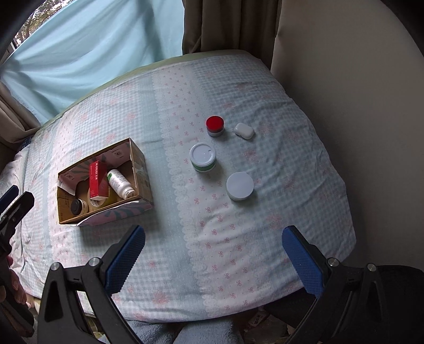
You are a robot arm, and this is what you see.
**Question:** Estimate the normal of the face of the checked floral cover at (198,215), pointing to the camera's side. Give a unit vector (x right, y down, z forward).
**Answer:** [-0.03, -0.35, -0.94]

